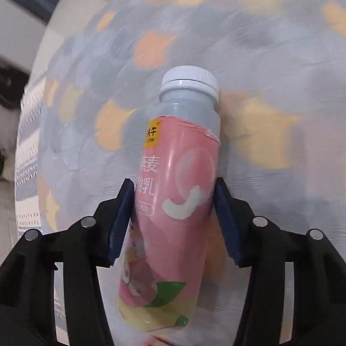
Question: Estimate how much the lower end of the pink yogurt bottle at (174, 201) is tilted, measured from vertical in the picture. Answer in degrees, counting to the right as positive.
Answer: -9

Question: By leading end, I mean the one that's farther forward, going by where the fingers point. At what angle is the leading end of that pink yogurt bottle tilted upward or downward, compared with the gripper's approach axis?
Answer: Up by 58°

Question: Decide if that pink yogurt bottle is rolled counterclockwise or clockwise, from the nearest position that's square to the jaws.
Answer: CW

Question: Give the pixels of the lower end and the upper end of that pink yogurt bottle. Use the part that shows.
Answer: (152, 333) and (193, 66)

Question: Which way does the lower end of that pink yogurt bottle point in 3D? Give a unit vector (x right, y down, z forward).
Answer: x=-0.15, y=0.98, z=-0.11

